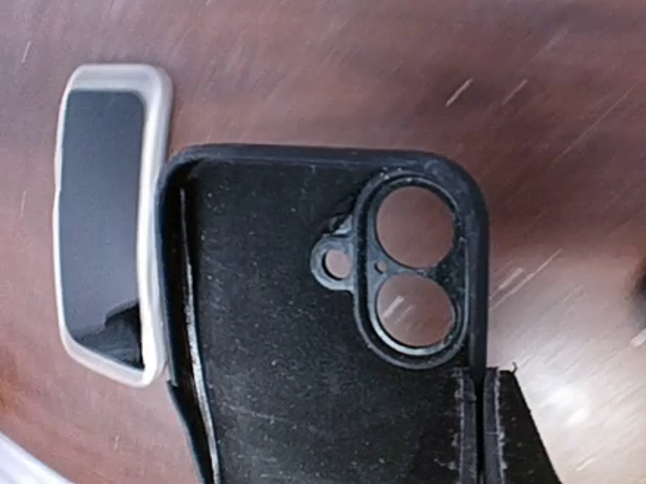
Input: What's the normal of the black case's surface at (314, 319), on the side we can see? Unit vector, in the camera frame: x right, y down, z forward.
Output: x=-0.38, y=0.20, z=-0.91
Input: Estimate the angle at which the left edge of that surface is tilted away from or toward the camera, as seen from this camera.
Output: 24 degrees away from the camera
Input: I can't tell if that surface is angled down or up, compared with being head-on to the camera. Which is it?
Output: down
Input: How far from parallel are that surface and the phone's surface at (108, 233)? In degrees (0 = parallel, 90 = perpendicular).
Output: 4 degrees
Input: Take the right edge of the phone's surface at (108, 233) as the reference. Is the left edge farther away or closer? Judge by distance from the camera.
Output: farther away
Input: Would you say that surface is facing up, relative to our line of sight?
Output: no
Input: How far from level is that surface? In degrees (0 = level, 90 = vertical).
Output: 1 degree
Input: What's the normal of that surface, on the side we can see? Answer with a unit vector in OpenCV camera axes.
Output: x=-0.40, y=0.13, z=-0.91
